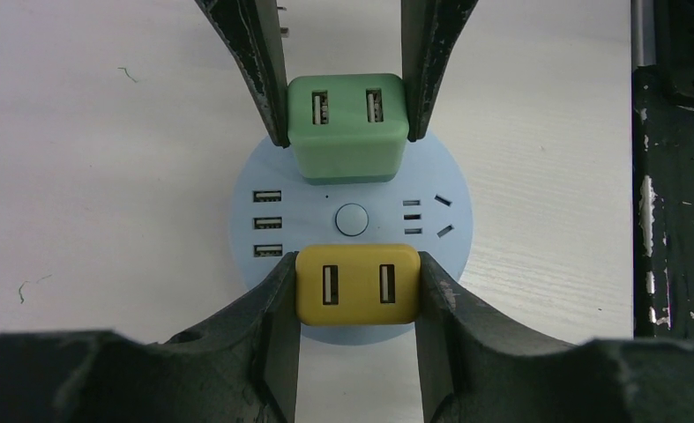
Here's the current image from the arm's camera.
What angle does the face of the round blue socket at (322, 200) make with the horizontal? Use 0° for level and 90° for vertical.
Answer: 3 deg.
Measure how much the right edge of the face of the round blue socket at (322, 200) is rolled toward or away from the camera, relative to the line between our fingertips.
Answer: 2 deg toward.
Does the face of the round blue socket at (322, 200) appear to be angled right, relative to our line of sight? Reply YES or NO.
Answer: NO
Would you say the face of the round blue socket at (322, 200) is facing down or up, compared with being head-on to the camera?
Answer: Up.
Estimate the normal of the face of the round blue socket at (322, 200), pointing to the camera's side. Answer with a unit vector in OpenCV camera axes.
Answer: x=-0.08, y=-0.29, z=-0.95
